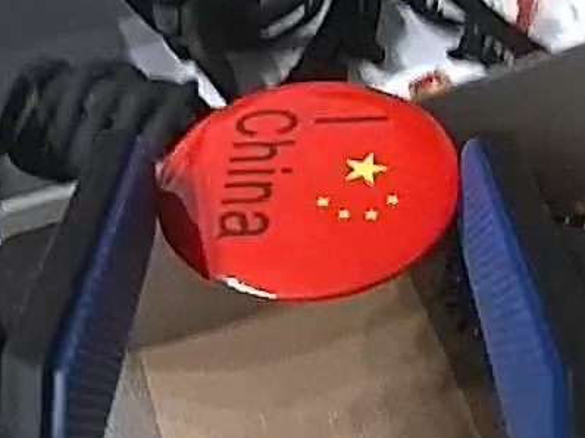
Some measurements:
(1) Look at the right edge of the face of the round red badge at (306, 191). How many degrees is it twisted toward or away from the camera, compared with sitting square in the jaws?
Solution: toward by 5 degrees
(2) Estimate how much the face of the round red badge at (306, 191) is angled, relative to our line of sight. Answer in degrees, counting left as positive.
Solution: 5
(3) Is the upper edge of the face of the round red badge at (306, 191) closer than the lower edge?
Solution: no
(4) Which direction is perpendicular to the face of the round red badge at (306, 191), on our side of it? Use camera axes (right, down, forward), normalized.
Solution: (-0.08, -0.53, -0.84)
